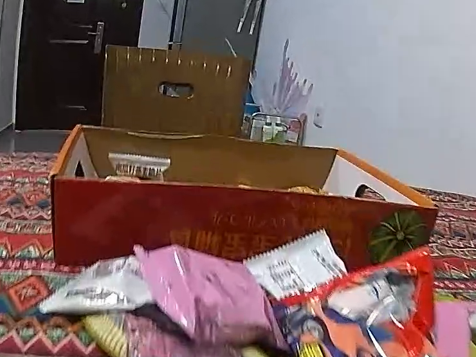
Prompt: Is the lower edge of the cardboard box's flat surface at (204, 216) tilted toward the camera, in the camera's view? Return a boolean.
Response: false

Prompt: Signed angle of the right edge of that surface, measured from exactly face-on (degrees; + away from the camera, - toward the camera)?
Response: 10

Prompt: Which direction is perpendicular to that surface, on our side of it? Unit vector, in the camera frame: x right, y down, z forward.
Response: [0.22, 0.33, -0.92]

